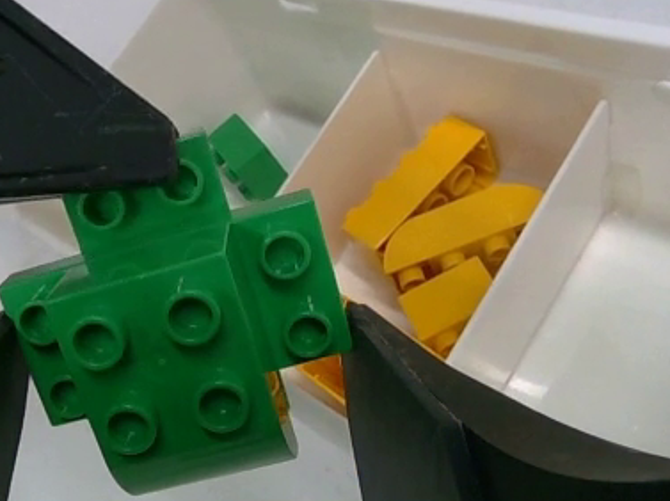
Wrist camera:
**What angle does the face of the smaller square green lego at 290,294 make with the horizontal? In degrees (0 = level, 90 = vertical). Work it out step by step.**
Normal (right, down, forward): [0.21, 0.09, -0.97]
Up: [-0.34, -0.44, -0.83]
Result: 46 degrees

